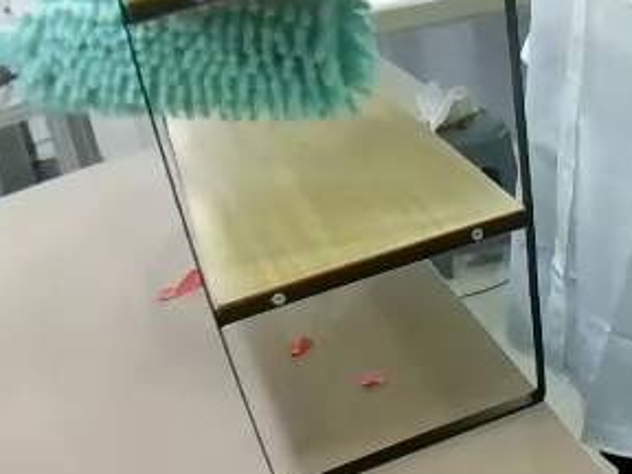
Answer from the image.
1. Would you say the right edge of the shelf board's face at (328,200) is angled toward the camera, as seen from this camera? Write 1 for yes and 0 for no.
1
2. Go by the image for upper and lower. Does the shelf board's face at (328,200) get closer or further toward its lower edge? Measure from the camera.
closer
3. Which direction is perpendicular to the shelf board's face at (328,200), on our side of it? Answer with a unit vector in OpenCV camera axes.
x=-0.21, y=-0.86, z=-0.46
